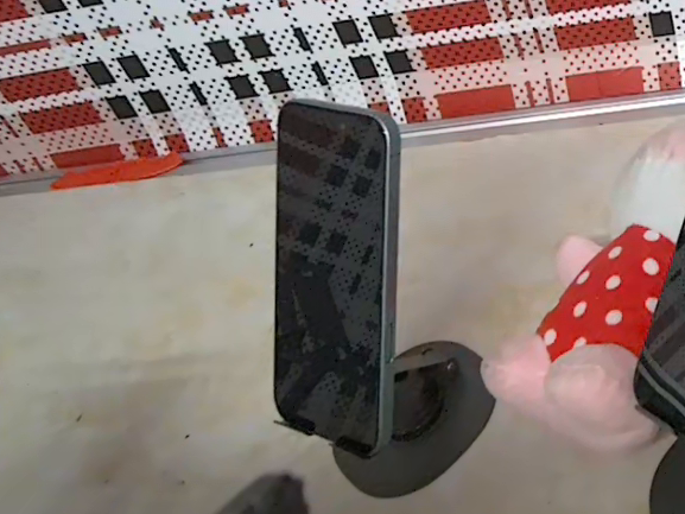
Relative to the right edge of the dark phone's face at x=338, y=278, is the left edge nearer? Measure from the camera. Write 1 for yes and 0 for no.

0

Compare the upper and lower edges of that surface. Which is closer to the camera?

upper

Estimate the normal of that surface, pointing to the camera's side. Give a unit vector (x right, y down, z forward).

(-0.74, 0.22, -0.63)

